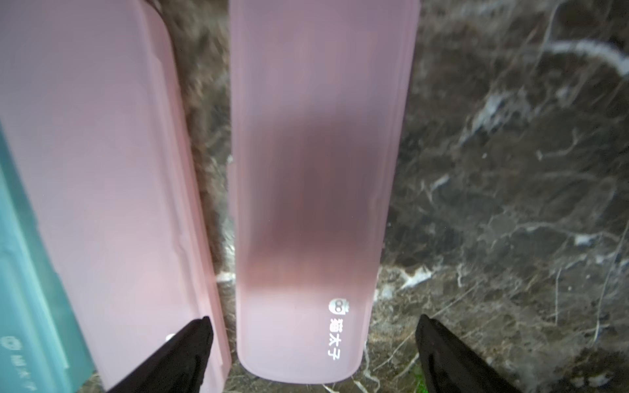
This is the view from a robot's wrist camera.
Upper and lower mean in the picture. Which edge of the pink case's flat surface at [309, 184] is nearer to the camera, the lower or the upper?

Upper.

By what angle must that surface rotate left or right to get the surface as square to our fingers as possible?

Turn it right by 1 degree.

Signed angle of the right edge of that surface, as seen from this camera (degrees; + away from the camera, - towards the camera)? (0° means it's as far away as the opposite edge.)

-2

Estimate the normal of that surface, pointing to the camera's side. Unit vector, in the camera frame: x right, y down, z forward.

(-0.01, 0.24, -0.97)

